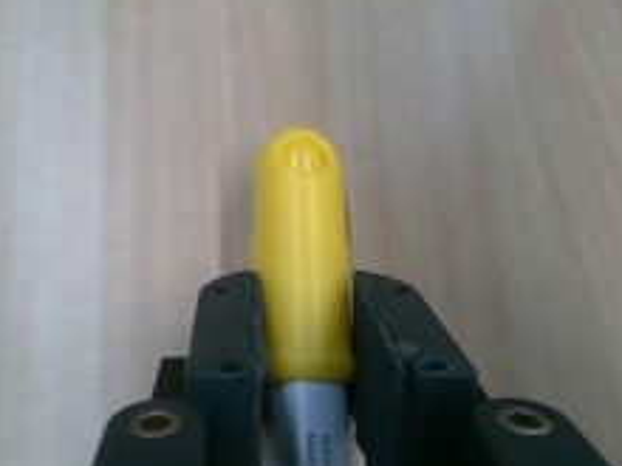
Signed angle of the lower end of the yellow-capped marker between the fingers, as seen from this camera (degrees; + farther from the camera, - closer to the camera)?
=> -21
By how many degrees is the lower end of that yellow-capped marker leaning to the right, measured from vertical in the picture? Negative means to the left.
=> 4
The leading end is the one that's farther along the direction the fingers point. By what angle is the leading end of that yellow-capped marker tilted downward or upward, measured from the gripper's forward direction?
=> Up by 55 degrees.
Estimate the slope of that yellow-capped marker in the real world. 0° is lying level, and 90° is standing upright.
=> 1 degree.
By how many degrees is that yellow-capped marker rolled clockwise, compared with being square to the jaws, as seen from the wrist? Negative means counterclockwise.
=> -3
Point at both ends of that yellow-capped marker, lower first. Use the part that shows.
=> column 310, row 384 and column 293, row 128
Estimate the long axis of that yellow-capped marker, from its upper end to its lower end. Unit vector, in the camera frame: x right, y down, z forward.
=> x=0.07, y=0.92, z=-0.37
